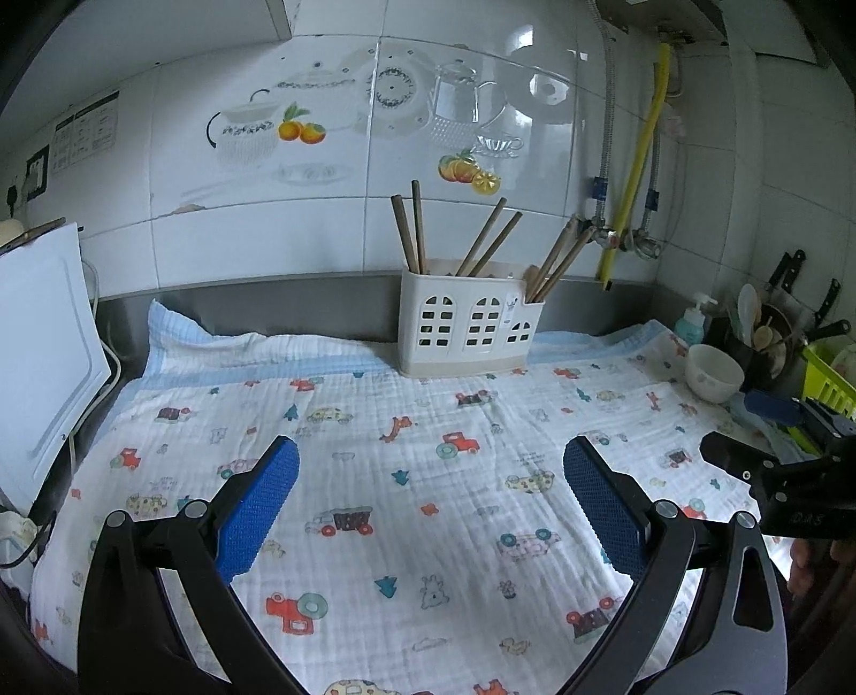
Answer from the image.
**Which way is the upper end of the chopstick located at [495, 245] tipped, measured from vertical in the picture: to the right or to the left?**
Right.

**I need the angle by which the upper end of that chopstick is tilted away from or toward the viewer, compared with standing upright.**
4 deg away.

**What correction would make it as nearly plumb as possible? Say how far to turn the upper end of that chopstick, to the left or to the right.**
Turn it 29 deg left.

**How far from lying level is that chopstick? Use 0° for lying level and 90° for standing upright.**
61 deg.

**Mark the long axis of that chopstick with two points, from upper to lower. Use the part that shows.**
[520, 212] and [470, 278]

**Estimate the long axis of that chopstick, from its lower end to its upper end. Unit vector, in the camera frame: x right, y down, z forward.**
(0.55, -0.71, -0.44)

